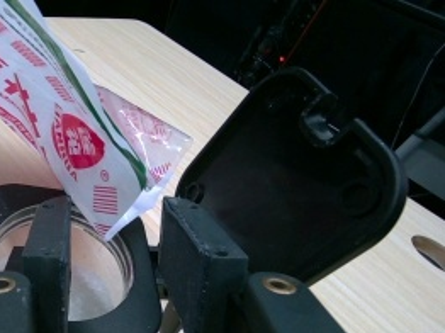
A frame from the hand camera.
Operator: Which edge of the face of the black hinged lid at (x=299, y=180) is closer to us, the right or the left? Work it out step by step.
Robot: Normal (right, down, forward): [-0.77, -0.27, -0.58]
Result: the right edge
